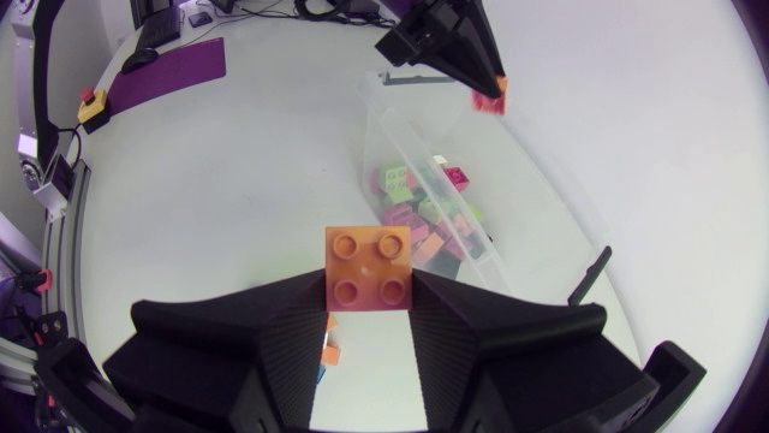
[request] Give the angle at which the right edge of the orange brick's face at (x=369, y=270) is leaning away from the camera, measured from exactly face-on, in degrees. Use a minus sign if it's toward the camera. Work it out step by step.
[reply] Normal (right, down, forward): (0.05, -0.13, -0.99)
Result: 0
